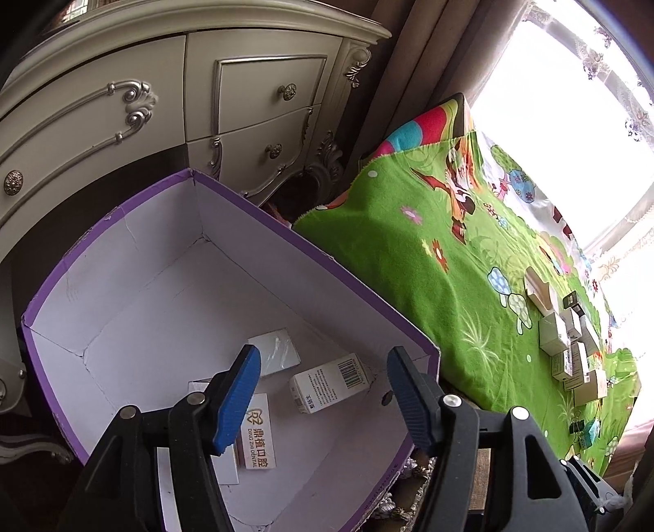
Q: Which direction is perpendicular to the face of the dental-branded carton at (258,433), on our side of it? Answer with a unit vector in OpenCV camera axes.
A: [0.28, -0.53, -0.80]
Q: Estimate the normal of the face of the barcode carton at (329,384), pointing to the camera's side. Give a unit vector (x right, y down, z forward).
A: [0.26, -0.52, -0.81]
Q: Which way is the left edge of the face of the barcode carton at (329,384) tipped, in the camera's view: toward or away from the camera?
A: Toward the camera
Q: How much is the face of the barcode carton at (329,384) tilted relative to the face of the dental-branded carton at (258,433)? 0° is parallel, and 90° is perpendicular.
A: 1 degree
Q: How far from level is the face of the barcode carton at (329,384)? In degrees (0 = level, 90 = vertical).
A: 1 degree
